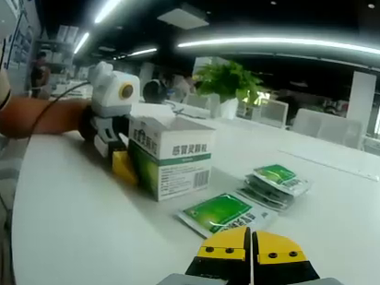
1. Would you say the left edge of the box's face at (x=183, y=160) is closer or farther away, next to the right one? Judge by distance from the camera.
Closer
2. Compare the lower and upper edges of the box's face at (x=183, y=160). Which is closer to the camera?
Upper
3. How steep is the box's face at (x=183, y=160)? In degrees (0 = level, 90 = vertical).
90°
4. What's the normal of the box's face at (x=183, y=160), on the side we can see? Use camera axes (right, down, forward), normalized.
x=0.60, y=0.27, z=-0.75
